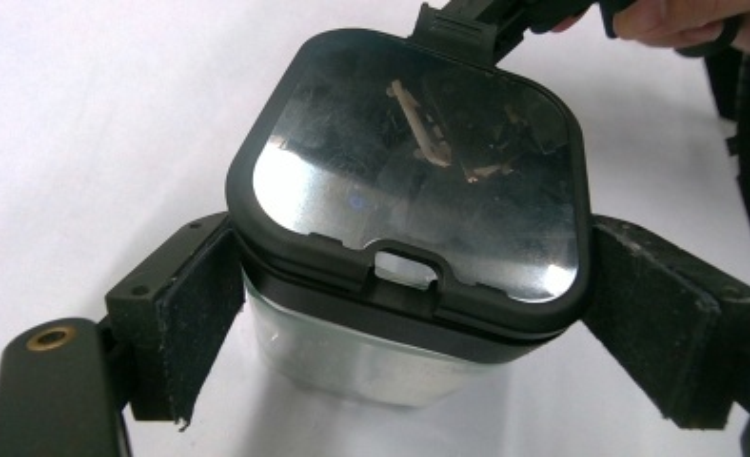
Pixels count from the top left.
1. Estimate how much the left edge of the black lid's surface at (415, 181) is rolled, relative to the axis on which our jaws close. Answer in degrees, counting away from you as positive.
-7
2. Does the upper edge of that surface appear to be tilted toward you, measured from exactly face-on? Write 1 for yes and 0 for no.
0
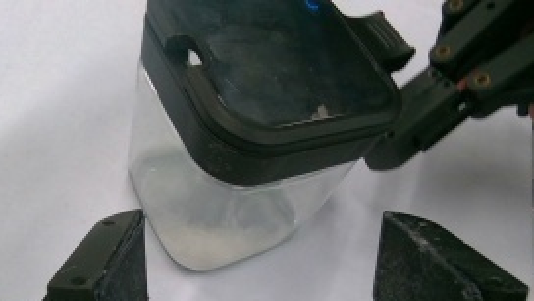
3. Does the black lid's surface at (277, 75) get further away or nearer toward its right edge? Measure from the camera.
further away
